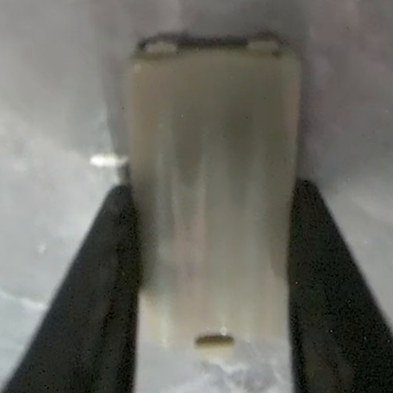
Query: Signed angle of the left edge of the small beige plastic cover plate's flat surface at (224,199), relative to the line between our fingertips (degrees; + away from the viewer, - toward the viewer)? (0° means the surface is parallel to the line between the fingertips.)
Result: -1
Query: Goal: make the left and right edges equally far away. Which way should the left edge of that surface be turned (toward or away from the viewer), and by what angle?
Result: turn it away from the viewer by 4°
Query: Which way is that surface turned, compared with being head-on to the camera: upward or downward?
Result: down
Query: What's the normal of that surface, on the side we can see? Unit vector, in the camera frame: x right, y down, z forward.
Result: x=0.01, y=0.71, z=-0.70
